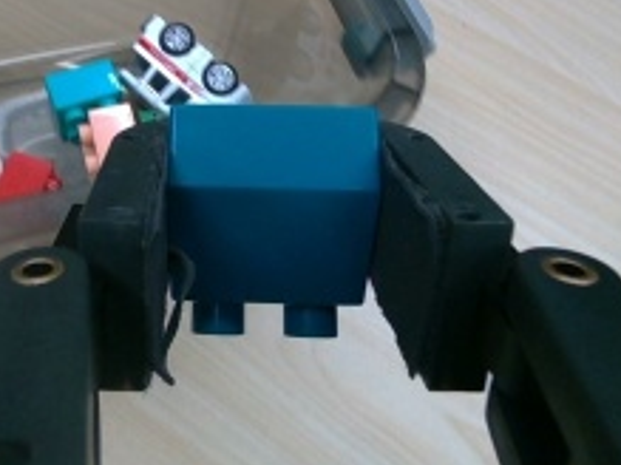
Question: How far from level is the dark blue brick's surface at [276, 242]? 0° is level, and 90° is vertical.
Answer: 49 degrees

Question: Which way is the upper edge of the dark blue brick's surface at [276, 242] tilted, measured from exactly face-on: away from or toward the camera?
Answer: toward

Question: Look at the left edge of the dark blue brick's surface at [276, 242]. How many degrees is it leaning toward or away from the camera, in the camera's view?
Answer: toward by 4 degrees

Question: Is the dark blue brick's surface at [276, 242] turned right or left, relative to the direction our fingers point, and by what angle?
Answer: left by 2 degrees

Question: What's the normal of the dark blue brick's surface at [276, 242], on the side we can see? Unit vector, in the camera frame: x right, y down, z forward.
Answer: [0.11, 0.46, -0.88]

